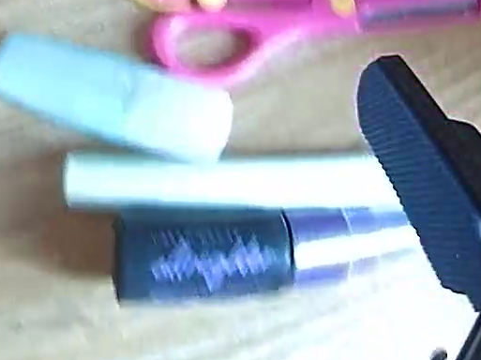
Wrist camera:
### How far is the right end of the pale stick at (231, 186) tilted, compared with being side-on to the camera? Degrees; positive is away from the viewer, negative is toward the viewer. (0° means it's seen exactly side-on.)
9

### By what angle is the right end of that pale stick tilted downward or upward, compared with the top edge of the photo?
Up by 1 degree

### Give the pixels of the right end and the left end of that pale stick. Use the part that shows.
(399, 175) and (62, 179)

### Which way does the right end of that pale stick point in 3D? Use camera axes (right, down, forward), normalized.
x=0.99, y=0.00, z=0.16

